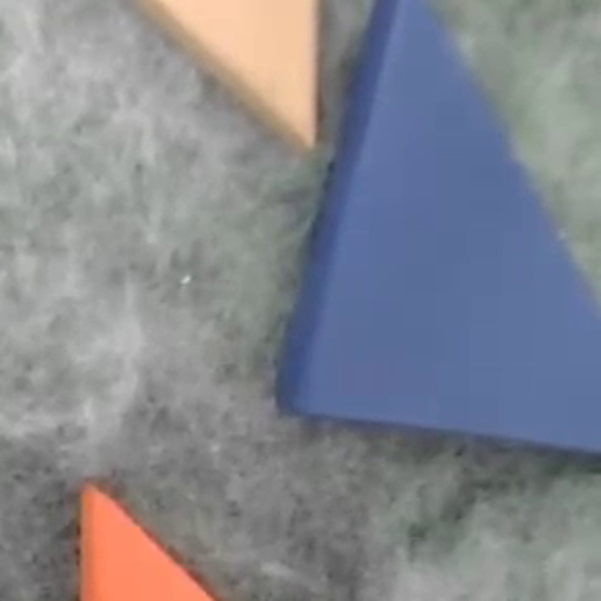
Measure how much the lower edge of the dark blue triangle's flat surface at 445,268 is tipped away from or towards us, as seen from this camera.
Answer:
away by 4°
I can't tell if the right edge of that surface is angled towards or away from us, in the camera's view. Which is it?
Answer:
away
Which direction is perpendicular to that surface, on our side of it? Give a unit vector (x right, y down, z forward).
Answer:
(0.34, 0.08, -0.94)
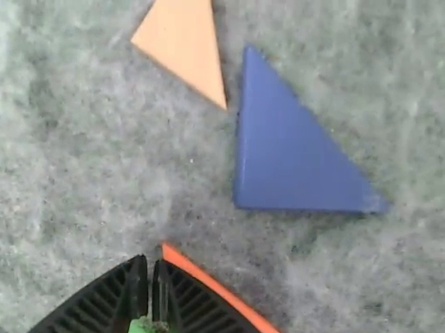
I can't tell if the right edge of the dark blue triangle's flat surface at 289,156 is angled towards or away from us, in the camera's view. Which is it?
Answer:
away
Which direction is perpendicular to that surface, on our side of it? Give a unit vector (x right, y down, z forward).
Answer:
(0.14, 0.07, -0.99)
